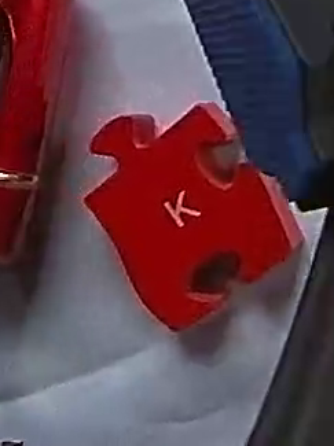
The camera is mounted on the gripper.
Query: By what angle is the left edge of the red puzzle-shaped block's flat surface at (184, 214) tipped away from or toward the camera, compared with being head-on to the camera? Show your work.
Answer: Normal (right, down, forward): [-0.24, 0.11, -0.96]
Result: 13 deg away from the camera.
